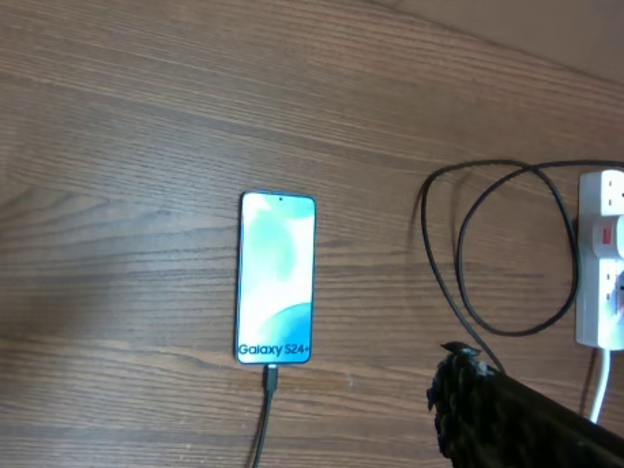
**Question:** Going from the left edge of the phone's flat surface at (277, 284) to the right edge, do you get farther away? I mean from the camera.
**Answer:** yes

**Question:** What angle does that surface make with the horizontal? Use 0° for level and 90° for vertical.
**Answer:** 1°

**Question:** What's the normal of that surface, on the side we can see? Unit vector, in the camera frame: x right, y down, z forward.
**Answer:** [0.48, -0.03, -0.88]

